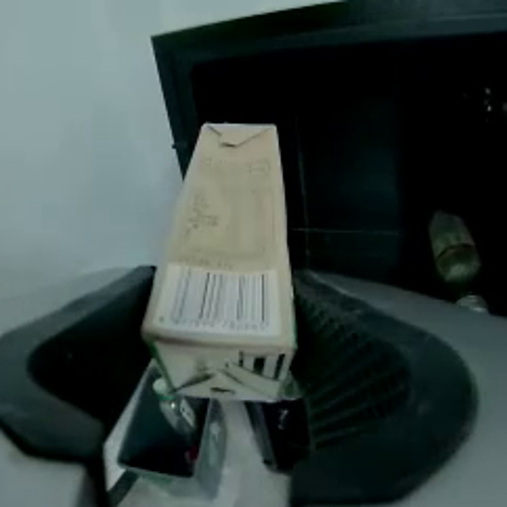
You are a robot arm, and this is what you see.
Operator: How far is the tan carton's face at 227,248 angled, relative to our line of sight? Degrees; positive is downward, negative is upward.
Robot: -38
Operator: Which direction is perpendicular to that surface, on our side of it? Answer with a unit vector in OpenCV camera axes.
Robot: (0.04, -0.61, -0.79)
